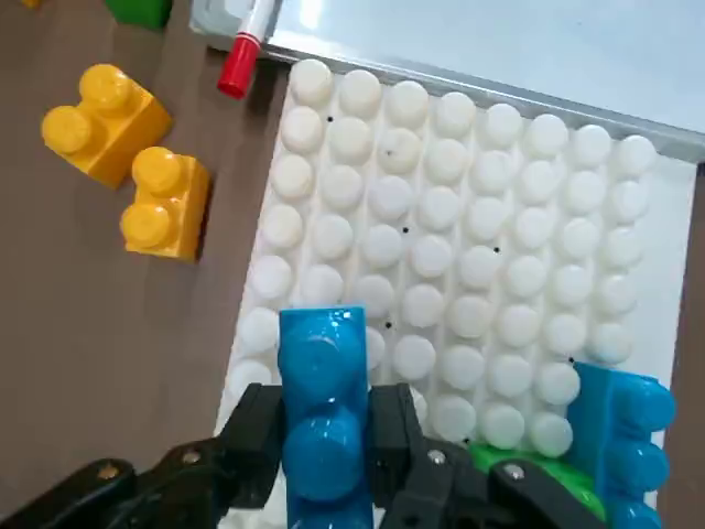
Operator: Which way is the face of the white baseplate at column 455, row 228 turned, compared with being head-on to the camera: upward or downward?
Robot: Up.
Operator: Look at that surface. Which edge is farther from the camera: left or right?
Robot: Right.
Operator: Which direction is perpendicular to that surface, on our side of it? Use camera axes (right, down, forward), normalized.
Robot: x=0.08, y=-0.09, z=-0.99
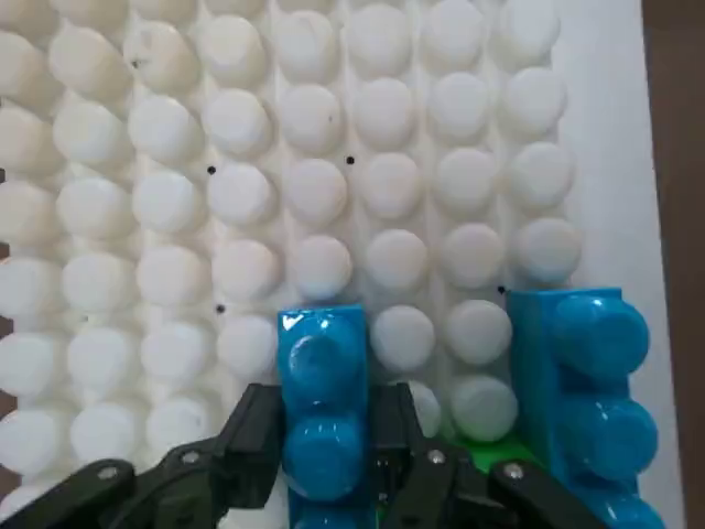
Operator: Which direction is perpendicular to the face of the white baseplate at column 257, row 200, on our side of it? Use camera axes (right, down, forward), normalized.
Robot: x=-0.01, y=-0.02, z=-1.00
